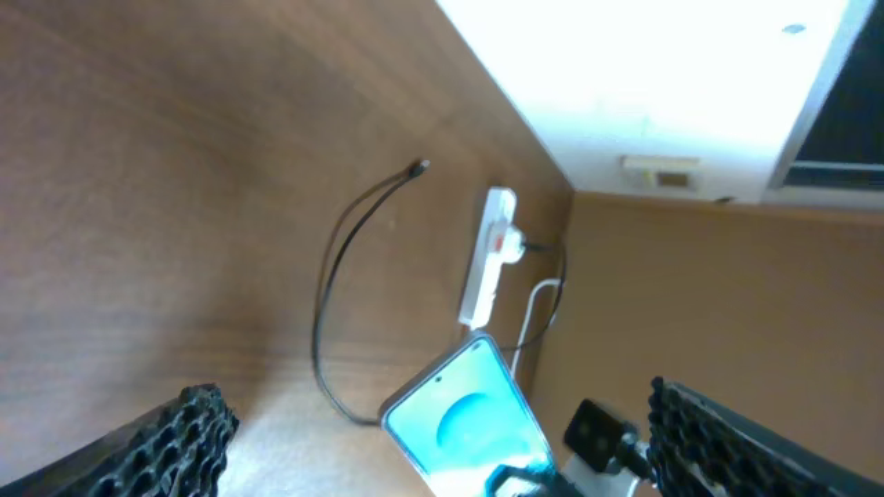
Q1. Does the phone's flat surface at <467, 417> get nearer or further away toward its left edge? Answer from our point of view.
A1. Nearer

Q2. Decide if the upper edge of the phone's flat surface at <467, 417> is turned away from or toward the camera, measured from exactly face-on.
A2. Toward

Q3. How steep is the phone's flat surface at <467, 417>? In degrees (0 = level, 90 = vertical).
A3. 29 deg

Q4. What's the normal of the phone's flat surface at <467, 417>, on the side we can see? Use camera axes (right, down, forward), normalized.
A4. x=0.48, y=0.27, z=-0.83

